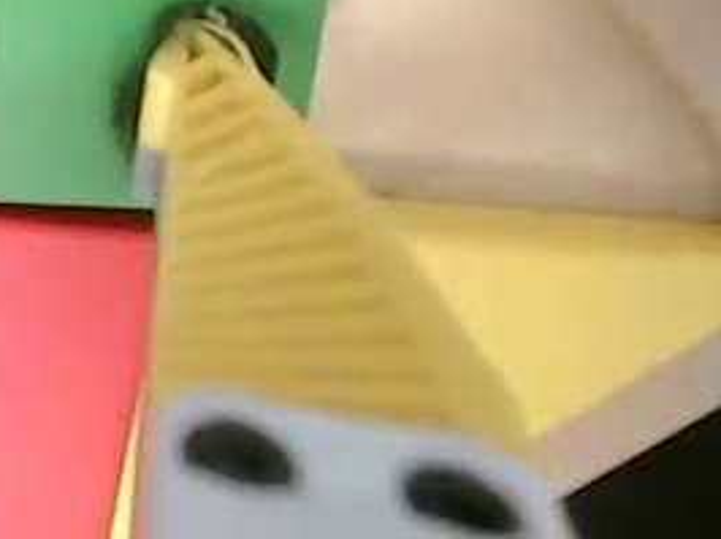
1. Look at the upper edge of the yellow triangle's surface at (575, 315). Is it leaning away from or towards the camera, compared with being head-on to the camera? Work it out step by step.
Normal (right, down, forward): x=0.29, y=0.59, z=-0.75
Result: towards
